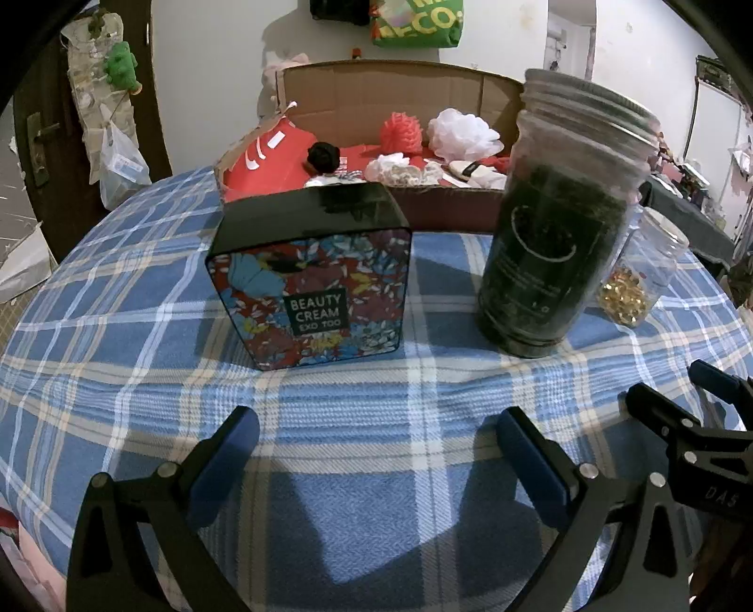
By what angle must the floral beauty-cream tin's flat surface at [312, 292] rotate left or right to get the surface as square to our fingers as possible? Turn it 13 deg left
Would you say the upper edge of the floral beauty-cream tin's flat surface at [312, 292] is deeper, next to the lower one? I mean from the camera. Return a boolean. False
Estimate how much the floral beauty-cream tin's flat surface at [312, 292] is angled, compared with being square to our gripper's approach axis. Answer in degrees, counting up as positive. -33
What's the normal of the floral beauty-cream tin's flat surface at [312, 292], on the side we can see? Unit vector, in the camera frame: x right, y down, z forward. (0.20, 0.68, -0.70)
